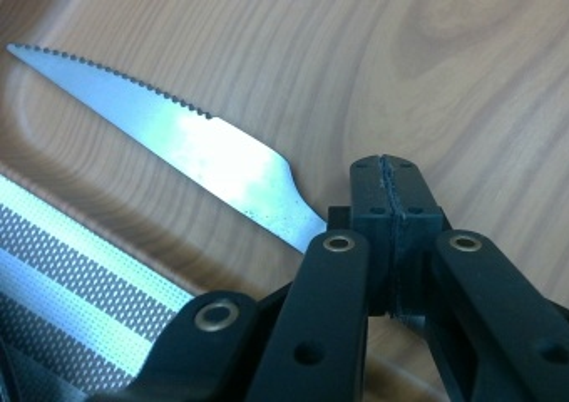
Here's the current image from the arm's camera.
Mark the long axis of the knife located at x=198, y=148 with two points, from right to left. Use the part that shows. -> x=323, y=230 and x=19, y=32
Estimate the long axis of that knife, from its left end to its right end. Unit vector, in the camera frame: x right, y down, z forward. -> x=0.81, y=0.54, z=-0.23
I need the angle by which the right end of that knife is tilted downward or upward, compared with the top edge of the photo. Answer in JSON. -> {"direction": "down", "degrees": 33}
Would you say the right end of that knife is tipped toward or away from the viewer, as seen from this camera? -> Toward.
